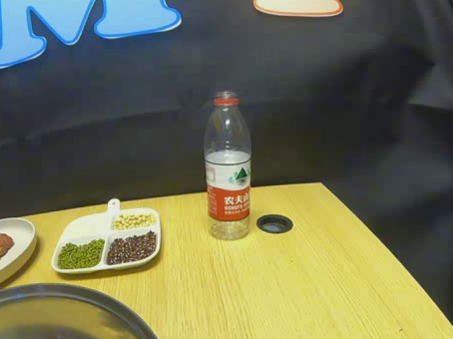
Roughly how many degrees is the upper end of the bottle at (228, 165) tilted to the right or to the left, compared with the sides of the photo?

0 degrees.

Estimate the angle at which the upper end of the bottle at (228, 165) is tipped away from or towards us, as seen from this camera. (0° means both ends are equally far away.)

Towards by 5 degrees.

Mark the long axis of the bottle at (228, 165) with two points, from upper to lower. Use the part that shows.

(226, 91) and (227, 239)

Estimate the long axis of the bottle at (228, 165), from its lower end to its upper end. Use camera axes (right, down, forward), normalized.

x=0.00, y=-0.99, z=-0.10

